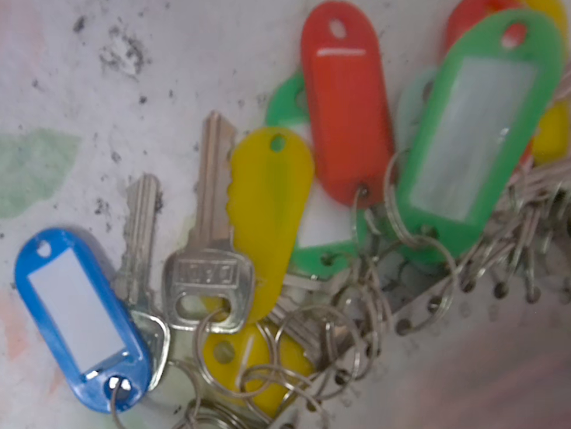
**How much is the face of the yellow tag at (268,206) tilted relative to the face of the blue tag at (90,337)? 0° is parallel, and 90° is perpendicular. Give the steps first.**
Normal (right, down, forward): x=0.10, y=-0.19, z=-0.98
Other normal: x=0.26, y=-0.24, z=-0.94
Result: 10°

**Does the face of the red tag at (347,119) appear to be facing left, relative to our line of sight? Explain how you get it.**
Normal (right, down, forward): x=0.23, y=-0.26, z=-0.94
Result: no

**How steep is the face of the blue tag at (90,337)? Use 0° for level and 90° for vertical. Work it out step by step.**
Normal (right, down, forward): x=0.26, y=-0.24, z=-0.94
Up: x=0.26, y=-0.18, z=-0.95
Result: 3°

